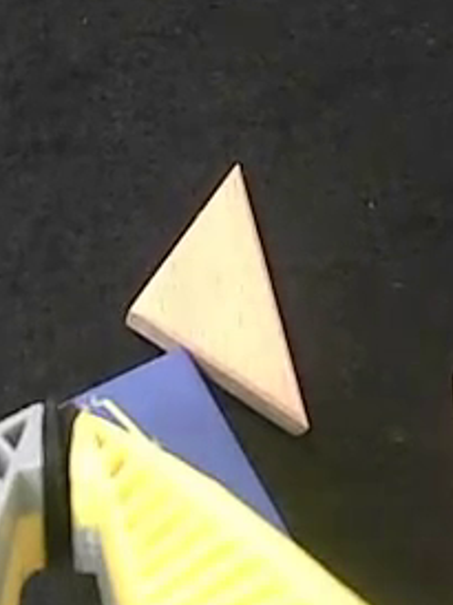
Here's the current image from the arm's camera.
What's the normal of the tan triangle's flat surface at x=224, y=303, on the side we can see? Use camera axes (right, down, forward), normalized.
x=0.19, y=-0.35, z=-0.92

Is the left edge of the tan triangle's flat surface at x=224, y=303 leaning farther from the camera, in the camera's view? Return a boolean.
false

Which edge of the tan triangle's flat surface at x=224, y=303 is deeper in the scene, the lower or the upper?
upper

